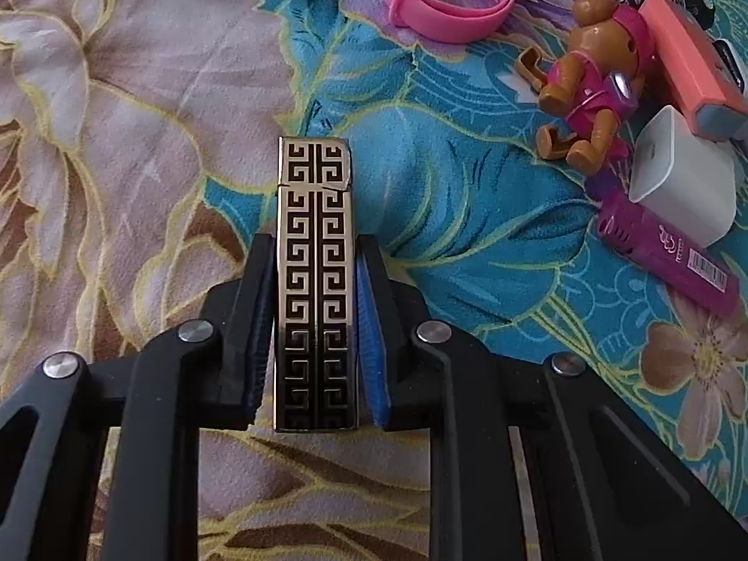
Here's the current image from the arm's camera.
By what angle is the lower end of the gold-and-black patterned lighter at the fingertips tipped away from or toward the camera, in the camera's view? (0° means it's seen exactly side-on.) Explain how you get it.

Ends: lower [319, 430]; upper [311, 135]
Axis, upper to lower (right, down, forward): (0.06, 1.00, -0.06)
Result: Toward by 4°

